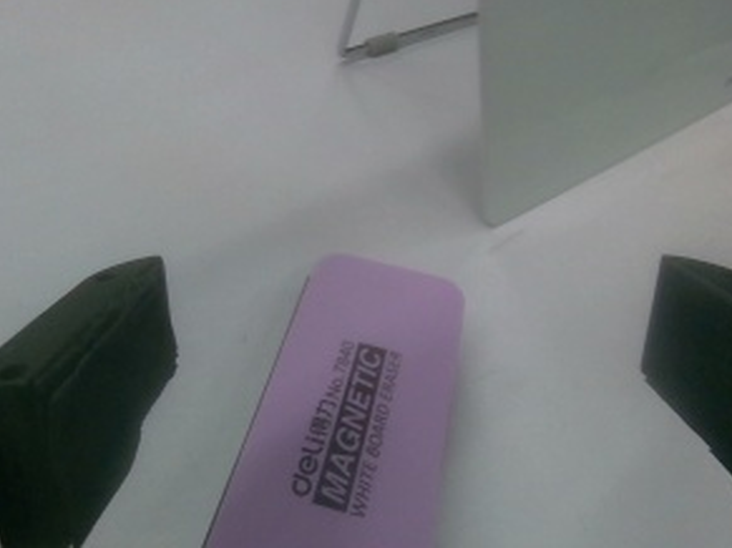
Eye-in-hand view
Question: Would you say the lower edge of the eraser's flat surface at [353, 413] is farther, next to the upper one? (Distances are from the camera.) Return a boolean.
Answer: False

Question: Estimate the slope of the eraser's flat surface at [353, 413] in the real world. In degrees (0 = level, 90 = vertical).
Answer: 2 deg.

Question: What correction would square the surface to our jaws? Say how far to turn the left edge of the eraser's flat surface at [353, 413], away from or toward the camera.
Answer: Turn it away from the camera by 5 deg.

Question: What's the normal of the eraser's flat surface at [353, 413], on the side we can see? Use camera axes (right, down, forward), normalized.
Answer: x=0.11, y=-0.61, z=-0.78

